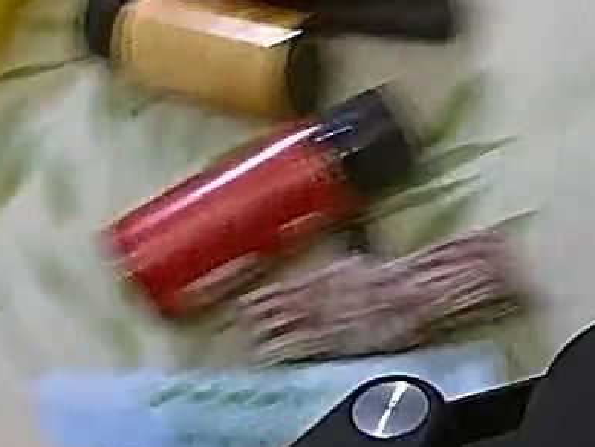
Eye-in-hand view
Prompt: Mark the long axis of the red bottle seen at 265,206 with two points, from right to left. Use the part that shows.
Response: 405,124 and 127,287

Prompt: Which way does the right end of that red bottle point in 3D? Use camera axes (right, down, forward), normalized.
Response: (0.86, -0.51, -0.01)

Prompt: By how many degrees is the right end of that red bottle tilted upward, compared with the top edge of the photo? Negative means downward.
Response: 30

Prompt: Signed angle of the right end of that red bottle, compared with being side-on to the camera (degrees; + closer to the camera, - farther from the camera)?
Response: 2

